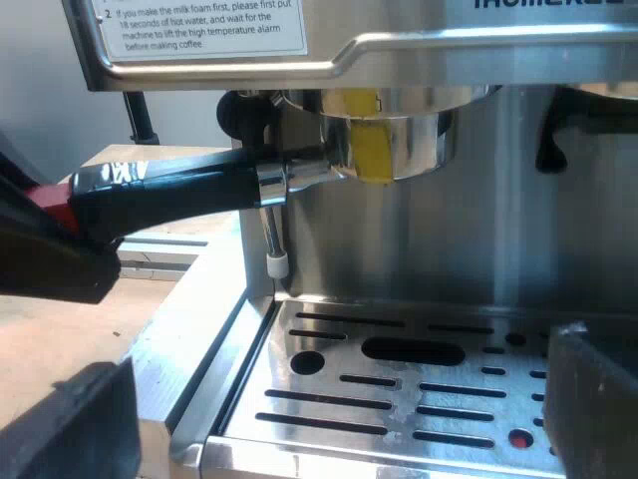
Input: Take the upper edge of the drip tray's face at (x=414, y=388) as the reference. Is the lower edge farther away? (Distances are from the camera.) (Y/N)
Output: N
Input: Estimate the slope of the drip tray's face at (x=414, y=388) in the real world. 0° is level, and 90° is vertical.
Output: 2°
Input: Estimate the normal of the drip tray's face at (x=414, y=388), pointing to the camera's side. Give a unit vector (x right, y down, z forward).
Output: [-0.09, -0.85, -0.52]
